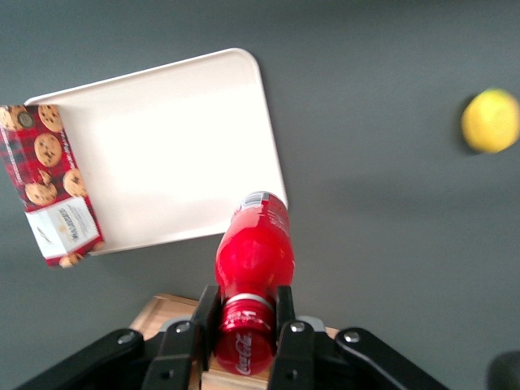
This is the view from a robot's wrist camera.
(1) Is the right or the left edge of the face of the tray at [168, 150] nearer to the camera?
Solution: Right
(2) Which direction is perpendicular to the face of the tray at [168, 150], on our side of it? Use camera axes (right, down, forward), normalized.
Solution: x=-0.08, y=0.26, z=-0.96
